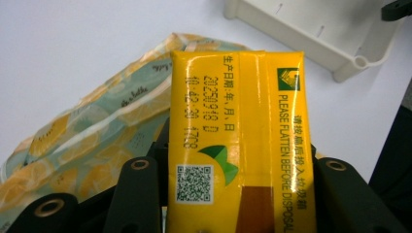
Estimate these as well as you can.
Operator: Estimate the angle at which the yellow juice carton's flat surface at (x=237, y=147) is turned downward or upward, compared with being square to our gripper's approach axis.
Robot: 26 degrees upward
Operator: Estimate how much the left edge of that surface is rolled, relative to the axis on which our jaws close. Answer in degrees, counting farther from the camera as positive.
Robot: -1
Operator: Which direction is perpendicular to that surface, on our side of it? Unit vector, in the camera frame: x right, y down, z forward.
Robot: [0.01, -0.14, -0.99]
